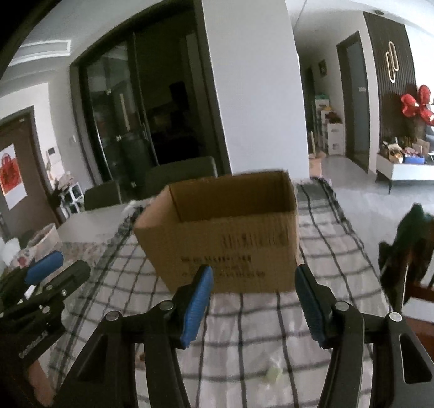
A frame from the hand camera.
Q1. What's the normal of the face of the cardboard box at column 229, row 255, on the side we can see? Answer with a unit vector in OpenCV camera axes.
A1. (-0.22, 0.51, -0.83)

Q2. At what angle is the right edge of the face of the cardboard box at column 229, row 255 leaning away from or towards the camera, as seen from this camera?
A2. 13 deg towards

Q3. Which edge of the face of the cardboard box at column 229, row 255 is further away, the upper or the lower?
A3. Lower

